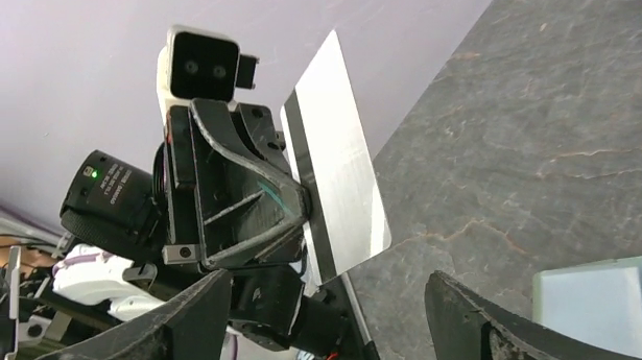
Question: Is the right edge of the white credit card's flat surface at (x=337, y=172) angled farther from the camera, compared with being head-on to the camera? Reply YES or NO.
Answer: NO

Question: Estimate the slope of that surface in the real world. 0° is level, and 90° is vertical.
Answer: 27 degrees.

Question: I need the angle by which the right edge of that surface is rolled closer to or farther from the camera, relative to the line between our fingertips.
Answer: 58 degrees closer.

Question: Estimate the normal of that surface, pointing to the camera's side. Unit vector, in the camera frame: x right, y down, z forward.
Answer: x=-0.86, y=-0.03, z=-0.51

